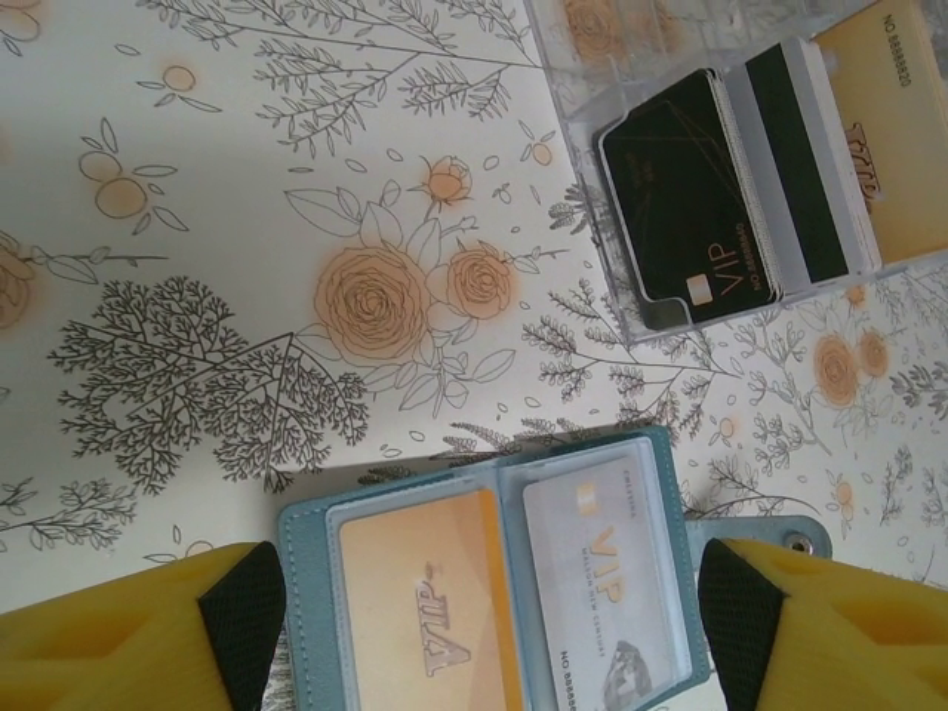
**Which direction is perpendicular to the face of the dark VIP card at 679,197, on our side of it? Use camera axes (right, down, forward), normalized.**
x=-0.68, y=0.23, z=-0.70

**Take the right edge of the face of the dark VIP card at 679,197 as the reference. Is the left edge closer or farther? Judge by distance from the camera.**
farther

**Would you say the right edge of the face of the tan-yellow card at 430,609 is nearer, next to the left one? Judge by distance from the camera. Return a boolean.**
false

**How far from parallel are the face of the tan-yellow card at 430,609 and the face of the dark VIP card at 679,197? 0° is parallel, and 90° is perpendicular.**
77 deg

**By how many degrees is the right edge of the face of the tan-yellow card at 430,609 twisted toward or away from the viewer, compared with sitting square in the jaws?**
away by 32 deg

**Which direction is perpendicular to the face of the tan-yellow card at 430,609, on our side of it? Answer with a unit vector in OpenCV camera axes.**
x=0.51, y=-0.13, z=-0.85

